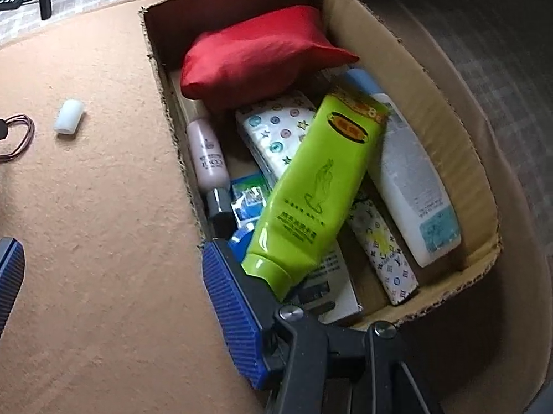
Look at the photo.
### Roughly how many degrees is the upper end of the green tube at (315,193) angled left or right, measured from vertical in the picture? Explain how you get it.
Ends: upper (353,89); lower (263,291)
Result: right by 24°

